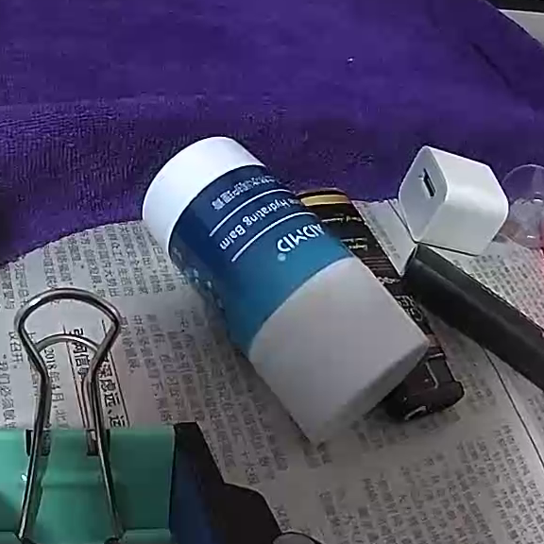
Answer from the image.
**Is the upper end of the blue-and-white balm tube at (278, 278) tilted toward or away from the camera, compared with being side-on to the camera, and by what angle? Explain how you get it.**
Ends: upper (179, 152); lower (369, 409)
Axis, lower to upper (right, down, forward): (-0.56, -0.73, 0.38)
Result: Away by 24°.

